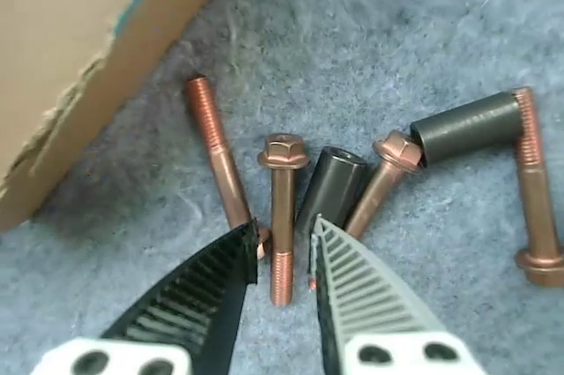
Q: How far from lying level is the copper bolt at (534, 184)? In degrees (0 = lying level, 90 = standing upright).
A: 3°
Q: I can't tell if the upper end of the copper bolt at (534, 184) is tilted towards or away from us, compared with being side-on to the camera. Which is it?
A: towards us
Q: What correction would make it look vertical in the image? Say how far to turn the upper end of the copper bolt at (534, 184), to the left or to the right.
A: turn it to the right by 4°
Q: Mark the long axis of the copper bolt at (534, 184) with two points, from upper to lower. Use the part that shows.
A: (527, 87) and (540, 285)
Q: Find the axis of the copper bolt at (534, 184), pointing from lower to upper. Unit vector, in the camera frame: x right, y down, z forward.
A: (-0.18, -0.96, -0.23)
